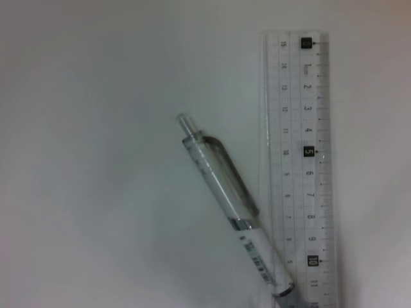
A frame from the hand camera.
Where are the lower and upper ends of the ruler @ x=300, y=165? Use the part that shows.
x=309, y=307 and x=293, y=28
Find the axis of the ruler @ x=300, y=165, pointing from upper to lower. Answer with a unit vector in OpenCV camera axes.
(0.06, 1.00, -0.01)
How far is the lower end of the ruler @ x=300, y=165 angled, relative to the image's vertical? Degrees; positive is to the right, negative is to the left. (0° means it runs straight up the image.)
3
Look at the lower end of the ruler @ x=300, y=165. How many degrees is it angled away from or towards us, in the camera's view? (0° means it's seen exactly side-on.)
away by 2°
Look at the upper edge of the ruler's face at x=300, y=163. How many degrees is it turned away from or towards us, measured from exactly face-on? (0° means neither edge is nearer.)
towards by 2°
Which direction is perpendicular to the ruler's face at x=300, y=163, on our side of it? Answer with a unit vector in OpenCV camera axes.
(-0.13, 0.00, -0.99)
